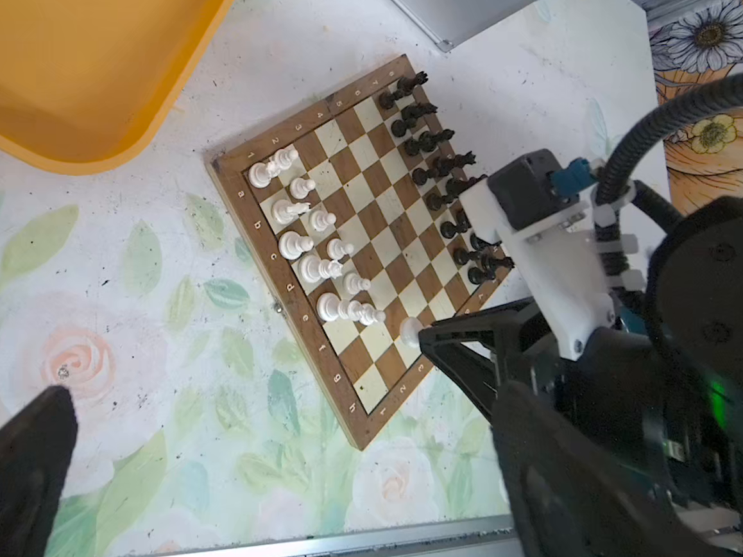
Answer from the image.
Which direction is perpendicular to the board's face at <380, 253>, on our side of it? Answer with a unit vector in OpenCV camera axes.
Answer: (0.62, -0.01, -0.78)
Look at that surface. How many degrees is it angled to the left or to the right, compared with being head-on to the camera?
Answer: 40 degrees to the right
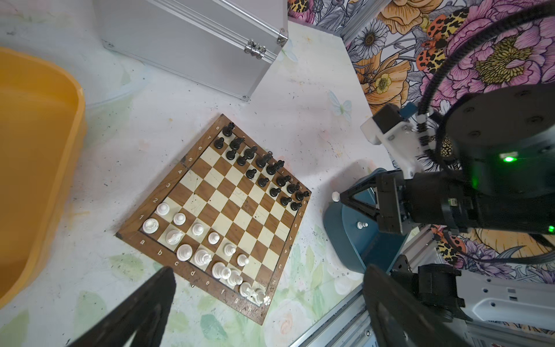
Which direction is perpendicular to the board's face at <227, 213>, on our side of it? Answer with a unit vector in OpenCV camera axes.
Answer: (0.52, -0.29, -0.80)
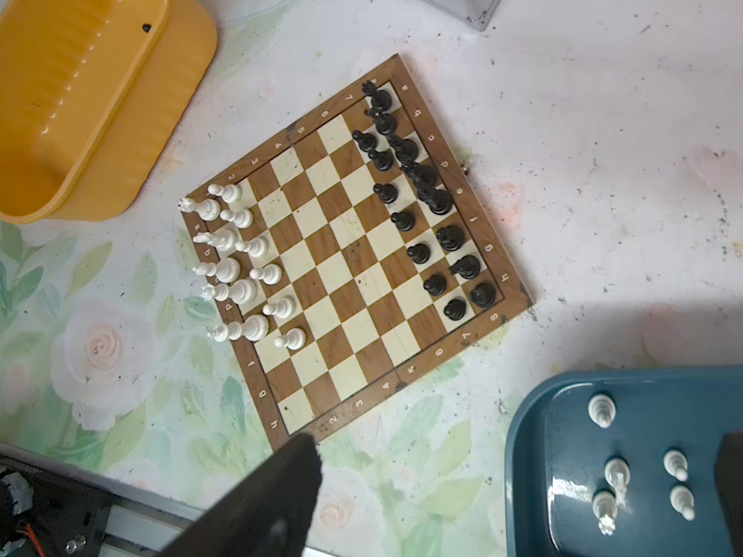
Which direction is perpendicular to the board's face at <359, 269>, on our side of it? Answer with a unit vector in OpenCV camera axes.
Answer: (-0.46, -0.03, -0.89)
